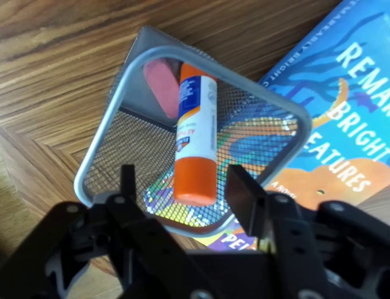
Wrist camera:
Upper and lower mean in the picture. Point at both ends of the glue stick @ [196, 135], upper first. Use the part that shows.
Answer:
[199, 62] and [194, 205]
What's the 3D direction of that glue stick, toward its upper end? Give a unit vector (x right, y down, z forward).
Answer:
[0.03, -0.93, 0.37]
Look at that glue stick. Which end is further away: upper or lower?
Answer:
the upper end
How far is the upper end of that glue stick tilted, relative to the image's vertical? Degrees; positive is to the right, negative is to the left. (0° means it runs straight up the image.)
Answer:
2
